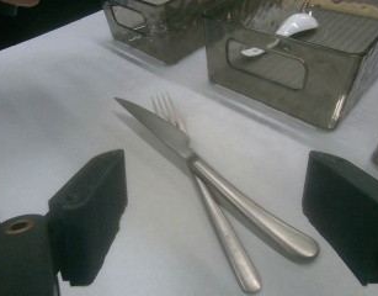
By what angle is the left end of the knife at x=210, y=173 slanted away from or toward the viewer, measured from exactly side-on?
away from the viewer by 29°
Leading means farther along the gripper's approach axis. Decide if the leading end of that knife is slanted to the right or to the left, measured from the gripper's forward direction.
to the left
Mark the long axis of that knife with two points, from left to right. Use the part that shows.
x=120, y=93 and x=310, y=262
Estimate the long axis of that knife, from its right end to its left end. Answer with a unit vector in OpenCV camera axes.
[-0.65, -0.57, 0.50]
